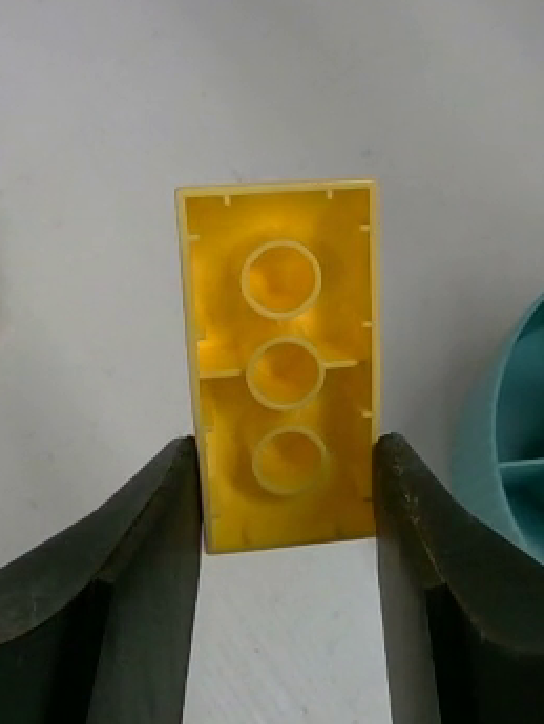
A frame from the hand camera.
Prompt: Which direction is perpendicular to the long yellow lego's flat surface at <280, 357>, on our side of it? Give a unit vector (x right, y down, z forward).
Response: (0.07, 0.24, -0.97)

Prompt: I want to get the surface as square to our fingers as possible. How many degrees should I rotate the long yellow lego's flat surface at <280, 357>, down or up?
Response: turn it down by 37°

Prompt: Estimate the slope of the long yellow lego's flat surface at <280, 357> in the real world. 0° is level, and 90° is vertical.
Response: 31°

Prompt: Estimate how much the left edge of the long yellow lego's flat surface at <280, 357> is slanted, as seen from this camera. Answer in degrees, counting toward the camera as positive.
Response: 5

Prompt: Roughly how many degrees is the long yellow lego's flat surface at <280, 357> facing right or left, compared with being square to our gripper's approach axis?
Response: right by 10°

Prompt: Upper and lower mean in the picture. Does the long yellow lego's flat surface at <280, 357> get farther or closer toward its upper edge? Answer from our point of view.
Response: closer

